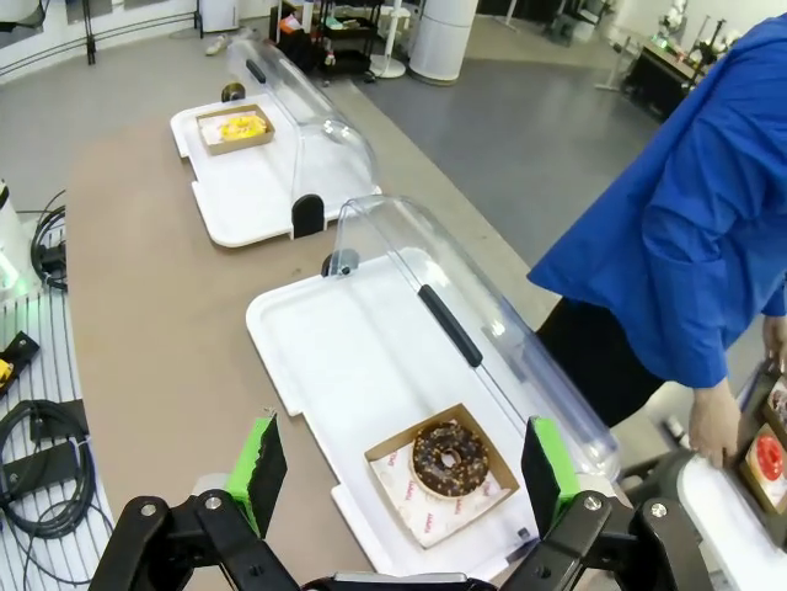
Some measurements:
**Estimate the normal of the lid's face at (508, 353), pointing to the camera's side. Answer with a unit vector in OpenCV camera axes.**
[0.36, -0.66, -0.66]

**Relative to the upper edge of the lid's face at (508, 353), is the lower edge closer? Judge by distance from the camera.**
yes

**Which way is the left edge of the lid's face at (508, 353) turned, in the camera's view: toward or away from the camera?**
toward the camera

